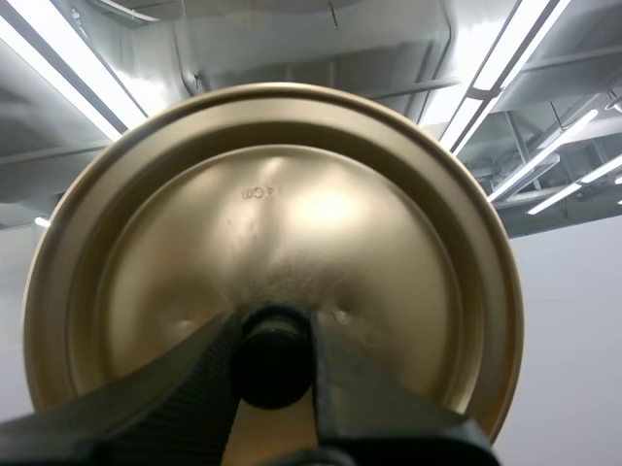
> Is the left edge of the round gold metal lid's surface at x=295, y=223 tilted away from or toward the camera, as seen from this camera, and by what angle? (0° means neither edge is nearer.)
Away by 3°.
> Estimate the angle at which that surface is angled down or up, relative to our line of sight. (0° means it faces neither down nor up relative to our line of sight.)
Up by 3°.
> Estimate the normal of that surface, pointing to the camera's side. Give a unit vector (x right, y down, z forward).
(-0.01, -0.03, -1.00)
